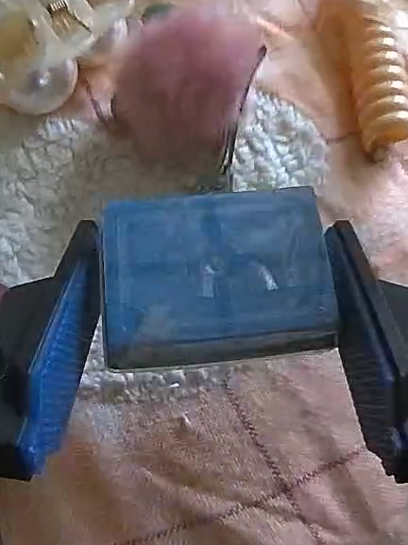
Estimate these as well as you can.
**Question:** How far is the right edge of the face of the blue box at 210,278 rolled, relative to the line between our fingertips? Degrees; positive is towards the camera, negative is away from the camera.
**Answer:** -3

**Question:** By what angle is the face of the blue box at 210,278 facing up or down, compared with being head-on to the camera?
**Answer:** 16 deg up.

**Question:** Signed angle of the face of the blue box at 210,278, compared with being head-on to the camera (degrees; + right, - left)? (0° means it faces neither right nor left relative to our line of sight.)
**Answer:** 4

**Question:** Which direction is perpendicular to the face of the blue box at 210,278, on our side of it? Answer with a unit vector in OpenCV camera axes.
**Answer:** [0.06, -0.29, -0.96]

